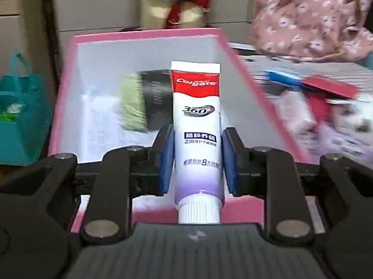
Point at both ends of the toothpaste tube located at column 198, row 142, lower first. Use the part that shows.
column 202, row 224 and column 194, row 59
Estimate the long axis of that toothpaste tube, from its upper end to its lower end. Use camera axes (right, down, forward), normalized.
[0.02, 0.80, -0.60]
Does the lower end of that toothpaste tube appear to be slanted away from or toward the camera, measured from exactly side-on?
toward the camera
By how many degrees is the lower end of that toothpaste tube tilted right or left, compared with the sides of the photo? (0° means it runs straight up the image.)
3 degrees right
